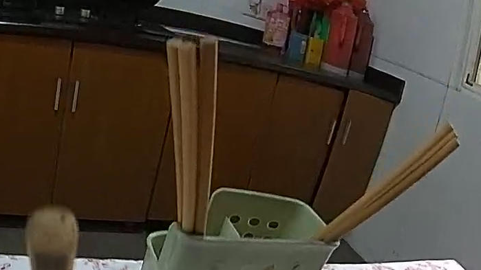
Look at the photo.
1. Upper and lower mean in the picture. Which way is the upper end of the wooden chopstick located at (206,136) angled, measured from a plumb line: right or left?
Left
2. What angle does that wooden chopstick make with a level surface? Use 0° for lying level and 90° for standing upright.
62 degrees
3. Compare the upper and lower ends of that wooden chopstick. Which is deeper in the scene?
The lower end
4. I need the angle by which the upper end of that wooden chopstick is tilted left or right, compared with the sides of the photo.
Right by 2 degrees
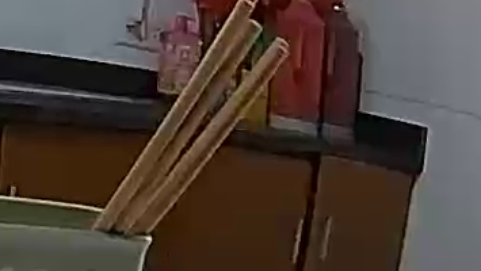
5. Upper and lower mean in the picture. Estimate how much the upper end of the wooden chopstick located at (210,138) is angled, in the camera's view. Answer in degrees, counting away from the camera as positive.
-4
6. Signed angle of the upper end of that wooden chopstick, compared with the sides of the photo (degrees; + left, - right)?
-38
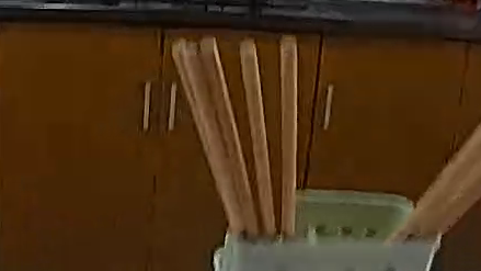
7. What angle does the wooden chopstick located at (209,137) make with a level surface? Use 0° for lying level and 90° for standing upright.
64 degrees
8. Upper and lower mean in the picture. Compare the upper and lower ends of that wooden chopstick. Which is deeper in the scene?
The lower end
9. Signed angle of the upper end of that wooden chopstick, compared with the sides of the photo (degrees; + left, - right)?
17
